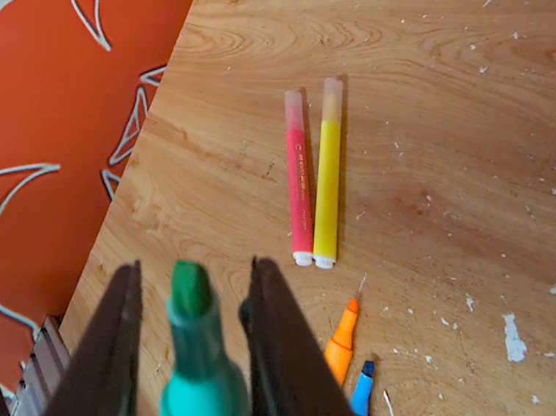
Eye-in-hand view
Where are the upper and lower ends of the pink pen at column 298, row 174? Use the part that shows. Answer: column 291, row 90 and column 305, row 266
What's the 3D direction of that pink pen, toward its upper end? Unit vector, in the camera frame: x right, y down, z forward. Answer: [-0.02, -0.92, 0.39]
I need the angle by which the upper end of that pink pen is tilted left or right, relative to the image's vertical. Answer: Left by 4°
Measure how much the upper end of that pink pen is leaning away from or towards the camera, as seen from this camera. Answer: Away from the camera by 26°
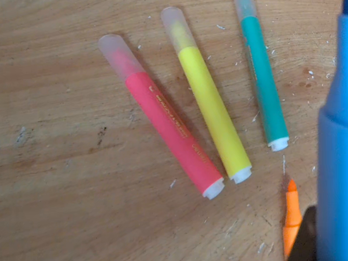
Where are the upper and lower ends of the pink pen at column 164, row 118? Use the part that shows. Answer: column 105, row 35 and column 217, row 194
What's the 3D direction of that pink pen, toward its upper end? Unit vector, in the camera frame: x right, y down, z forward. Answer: [-0.54, -0.77, 0.35]
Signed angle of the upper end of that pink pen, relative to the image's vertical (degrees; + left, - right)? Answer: 35
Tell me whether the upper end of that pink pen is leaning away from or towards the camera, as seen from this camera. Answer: Away from the camera
